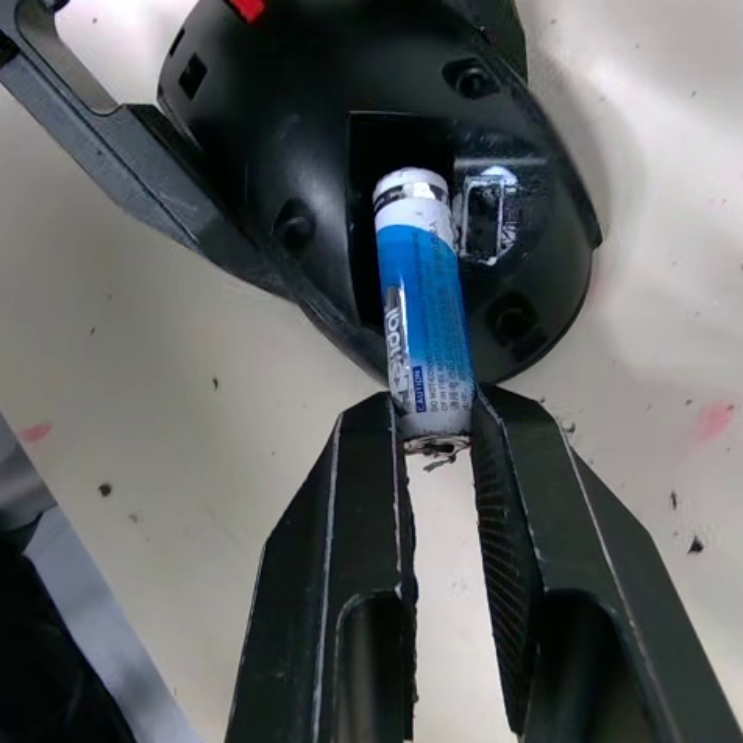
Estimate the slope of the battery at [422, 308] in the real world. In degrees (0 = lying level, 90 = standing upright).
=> 15 degrees
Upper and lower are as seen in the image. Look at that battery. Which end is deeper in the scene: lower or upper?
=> upper
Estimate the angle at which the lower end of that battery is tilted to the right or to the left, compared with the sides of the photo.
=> 7 degrees right
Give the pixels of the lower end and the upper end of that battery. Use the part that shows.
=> [439, 442] and [405, 169]
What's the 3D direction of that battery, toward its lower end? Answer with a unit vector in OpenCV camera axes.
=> (0.08, 0.92, -0.38)
